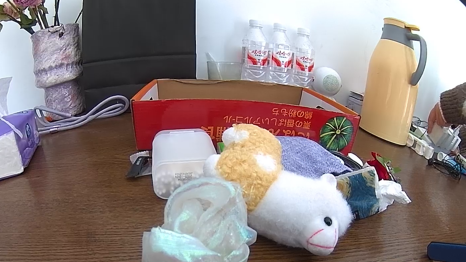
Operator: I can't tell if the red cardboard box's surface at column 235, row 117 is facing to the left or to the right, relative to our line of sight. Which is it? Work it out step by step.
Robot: Normal (right, down, forward): x=0.13, y=0.38, z=-0.92
Result: right
